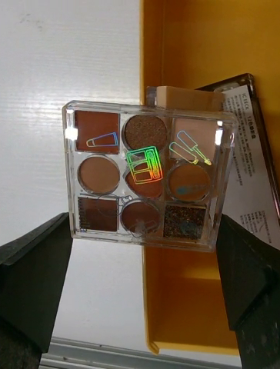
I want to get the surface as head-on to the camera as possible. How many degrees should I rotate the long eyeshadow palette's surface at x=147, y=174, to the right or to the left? Turn it right by 6°
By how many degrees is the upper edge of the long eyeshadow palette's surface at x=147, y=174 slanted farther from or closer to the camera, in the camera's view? Closer by 15°
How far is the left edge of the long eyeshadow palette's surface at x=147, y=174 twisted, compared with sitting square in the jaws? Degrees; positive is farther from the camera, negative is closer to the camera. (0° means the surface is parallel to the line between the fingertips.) 4
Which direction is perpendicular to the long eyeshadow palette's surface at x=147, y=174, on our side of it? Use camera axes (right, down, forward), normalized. x=-0.13, y=0.28, z=-0.95
